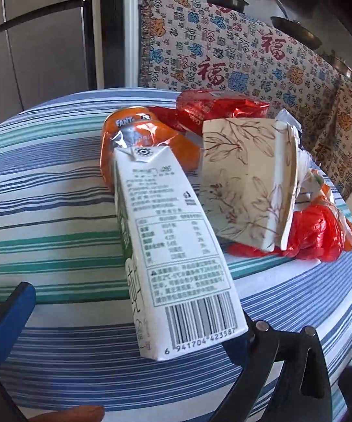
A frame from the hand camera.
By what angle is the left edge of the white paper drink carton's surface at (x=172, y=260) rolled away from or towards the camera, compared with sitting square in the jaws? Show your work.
Normal (right, down, forward): [0.18, -0.64, -0.75]
Line between the fingertips: [0.95, 0.02, 0.30]
Result: away from the camera by 4°
